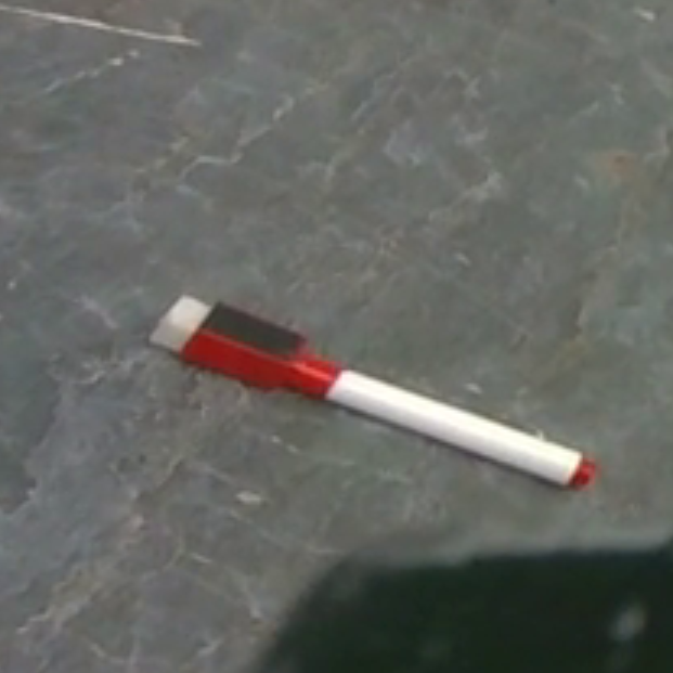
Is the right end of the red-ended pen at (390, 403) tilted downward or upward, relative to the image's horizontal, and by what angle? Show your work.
Ends: right (590, 478); left (163, 318)
Result: downward by 21°

